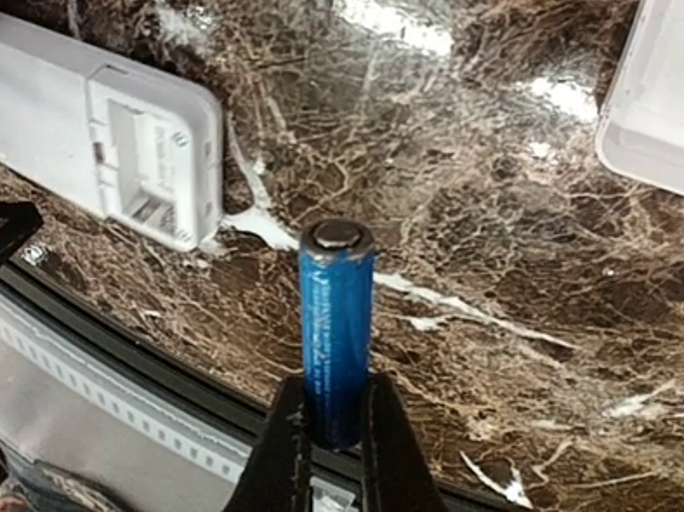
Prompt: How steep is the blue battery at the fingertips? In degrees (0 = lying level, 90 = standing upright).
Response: 12°

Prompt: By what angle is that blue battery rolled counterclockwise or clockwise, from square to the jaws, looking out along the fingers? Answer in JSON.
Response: {"direction": "CW", "degrees": 1}

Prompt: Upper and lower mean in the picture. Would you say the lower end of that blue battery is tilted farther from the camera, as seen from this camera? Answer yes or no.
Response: Yes

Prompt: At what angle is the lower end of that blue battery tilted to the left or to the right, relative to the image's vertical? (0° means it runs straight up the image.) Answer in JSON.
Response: {"direction": "none", "degrees": 0}

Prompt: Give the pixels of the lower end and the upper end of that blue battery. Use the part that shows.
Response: 334,448 and 335,219

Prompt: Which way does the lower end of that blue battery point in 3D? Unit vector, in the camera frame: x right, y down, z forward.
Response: (-0.01, 0.84, 0.55)

